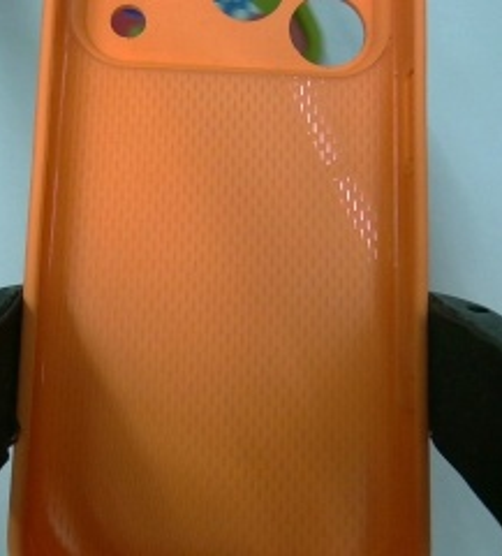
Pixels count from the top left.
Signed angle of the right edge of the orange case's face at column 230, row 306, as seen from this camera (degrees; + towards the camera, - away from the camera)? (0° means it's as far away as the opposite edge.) -8
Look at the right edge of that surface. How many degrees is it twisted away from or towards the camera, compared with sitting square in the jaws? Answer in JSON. {"direction": "away", "degrees": 1}
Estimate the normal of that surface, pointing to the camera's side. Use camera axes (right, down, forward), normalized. (0.18, -0.14, -0.97)
